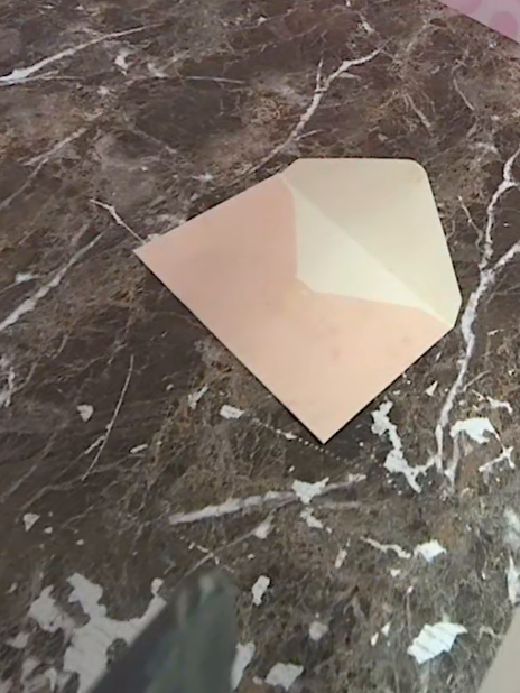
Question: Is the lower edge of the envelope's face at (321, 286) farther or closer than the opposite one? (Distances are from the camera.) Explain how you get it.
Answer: Normal (right, down, forward): x=0.08, y=-0.60, z=-0.80
Result: closer

